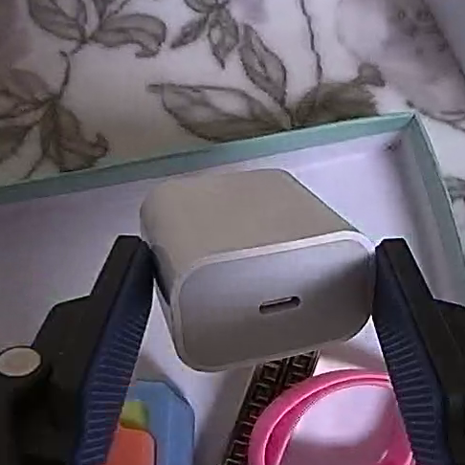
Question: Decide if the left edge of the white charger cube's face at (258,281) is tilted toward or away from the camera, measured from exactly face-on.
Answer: Toward

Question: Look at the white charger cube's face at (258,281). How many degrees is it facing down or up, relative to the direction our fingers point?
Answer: 5 deg up

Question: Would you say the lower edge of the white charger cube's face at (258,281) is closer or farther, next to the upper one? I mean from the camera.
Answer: Farther

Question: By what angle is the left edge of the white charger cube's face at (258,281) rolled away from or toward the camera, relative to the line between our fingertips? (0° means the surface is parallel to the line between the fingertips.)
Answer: 8 deg toward

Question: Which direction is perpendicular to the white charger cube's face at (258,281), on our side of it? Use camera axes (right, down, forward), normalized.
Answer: [0.10, 0.39, -0.92]

